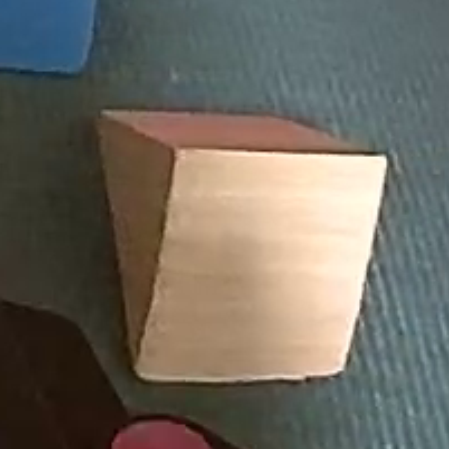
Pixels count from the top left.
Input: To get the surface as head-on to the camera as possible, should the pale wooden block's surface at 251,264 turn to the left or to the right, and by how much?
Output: Turn it to the left by 25 degrees
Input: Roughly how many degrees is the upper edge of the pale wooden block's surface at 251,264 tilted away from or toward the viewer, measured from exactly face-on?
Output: Toward the viewer by 21 degrees
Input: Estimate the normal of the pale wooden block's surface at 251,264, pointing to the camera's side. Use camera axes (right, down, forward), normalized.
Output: (0.38, 0.30, -0.88)
